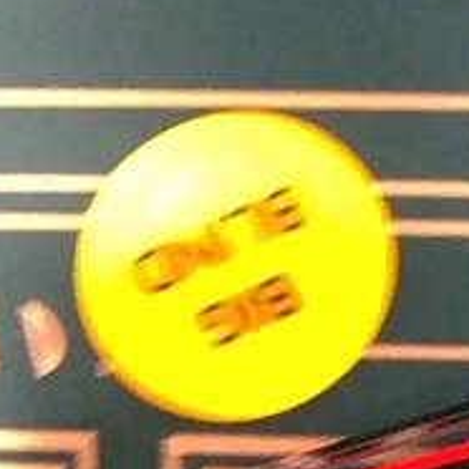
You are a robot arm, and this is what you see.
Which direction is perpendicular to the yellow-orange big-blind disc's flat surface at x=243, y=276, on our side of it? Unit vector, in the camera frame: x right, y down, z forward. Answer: [0.04, 0.10, -0.99]
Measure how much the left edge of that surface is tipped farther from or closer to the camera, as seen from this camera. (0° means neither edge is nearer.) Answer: closer to the camera by 3°
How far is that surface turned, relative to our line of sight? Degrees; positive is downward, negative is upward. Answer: 8
